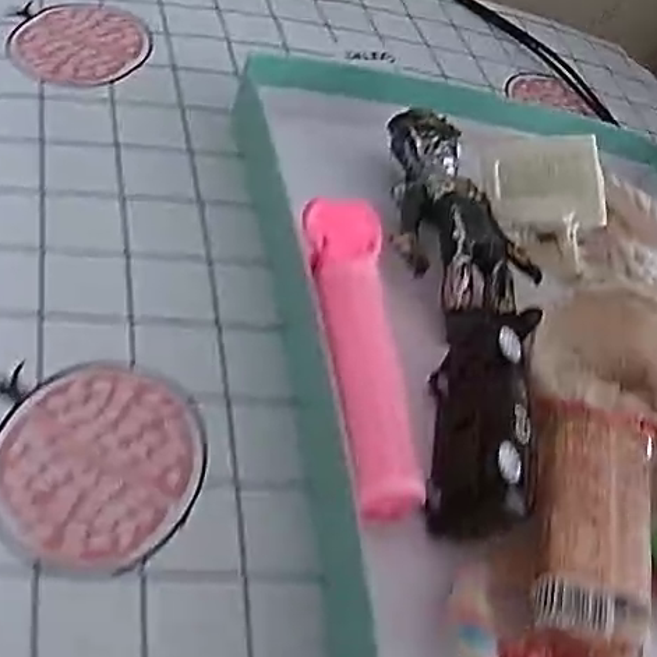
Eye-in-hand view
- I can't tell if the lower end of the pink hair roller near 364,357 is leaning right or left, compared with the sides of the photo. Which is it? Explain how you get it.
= Ends: lower 390,519; upper 329,196
Result: right
